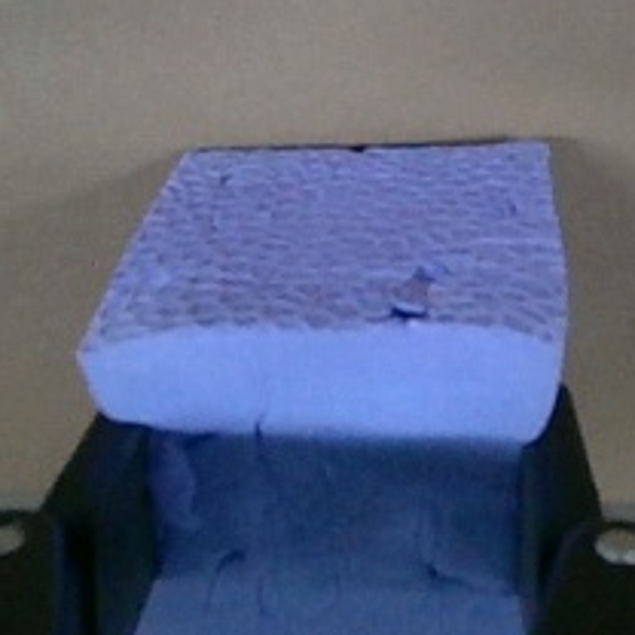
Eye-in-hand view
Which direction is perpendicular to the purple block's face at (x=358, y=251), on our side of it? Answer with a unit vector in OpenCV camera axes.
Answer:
x=-0.04, y=-0.87, z=-0.48
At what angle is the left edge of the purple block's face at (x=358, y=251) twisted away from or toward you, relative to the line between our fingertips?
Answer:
0°.
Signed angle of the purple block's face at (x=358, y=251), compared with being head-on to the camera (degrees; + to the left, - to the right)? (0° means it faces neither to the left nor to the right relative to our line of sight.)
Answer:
4
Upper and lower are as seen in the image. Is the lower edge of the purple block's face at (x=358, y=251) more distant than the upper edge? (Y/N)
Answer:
N
